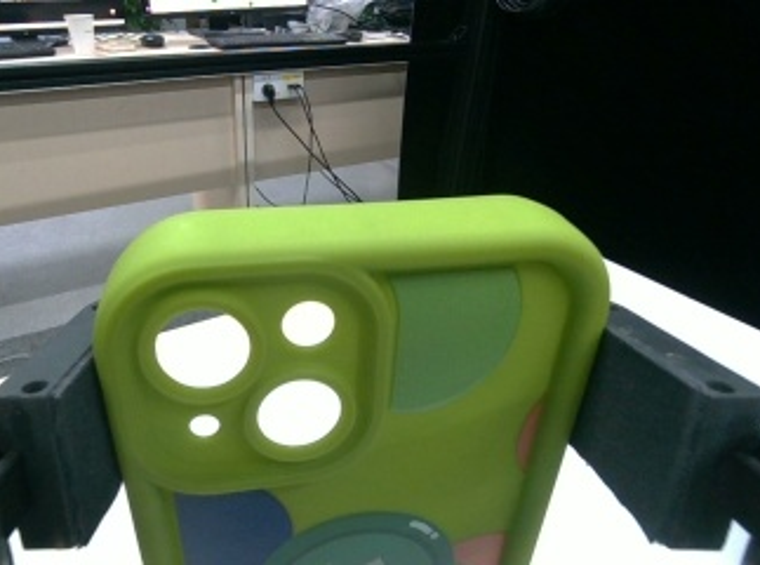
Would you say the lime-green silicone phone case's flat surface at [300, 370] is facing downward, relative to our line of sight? yes
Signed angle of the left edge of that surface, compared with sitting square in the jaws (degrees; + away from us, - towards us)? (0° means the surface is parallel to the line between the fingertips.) -7
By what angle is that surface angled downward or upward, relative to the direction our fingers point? downward by 6°
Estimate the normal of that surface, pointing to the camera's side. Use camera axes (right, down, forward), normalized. (0.26, 0.39, -0.89)
